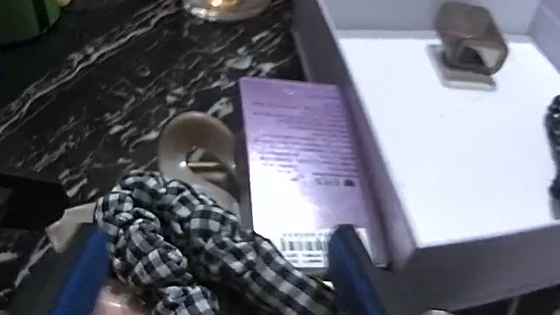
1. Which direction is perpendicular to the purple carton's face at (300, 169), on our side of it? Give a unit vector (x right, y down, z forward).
(0.27, -0.61, -0.75)
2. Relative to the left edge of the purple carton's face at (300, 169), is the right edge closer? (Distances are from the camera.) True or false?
False
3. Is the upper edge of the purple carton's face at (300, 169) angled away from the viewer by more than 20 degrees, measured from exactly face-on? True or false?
True
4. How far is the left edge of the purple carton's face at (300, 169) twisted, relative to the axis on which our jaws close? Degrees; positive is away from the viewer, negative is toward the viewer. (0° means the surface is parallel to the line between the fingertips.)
-10
